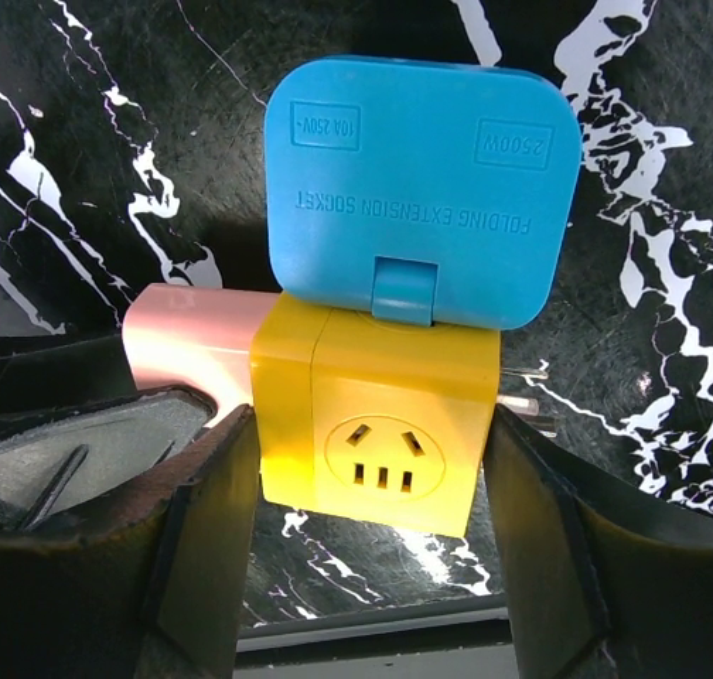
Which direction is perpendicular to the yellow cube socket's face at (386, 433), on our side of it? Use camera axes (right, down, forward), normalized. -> x=-0.21, y=0.54, z=-0.81
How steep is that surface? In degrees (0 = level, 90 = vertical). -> 2°
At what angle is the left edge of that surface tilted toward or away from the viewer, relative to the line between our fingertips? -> 10° away from the viewer
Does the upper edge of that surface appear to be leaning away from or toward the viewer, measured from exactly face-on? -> toward the viewer
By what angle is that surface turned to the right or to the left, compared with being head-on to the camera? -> 13° to the left
